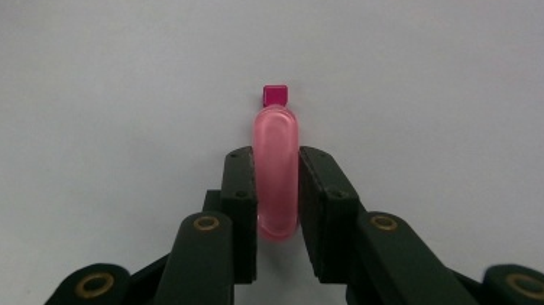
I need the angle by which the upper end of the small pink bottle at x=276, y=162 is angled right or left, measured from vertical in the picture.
left by 3 degrees
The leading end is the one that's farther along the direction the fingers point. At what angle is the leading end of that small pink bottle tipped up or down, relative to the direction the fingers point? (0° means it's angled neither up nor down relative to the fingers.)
up by 75 degrees
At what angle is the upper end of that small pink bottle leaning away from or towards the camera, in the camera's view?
towards the camera by 4 degrees
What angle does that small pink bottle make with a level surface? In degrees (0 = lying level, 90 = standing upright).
6 degrees
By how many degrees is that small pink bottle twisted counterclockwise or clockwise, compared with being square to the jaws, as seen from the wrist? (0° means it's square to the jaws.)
counterclockwise by 4 degrees
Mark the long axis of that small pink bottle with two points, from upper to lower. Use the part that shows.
x=272, y=85 and x=280, y=240
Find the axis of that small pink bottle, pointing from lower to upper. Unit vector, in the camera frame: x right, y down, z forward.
(-0.05, -1.00, -0.04)
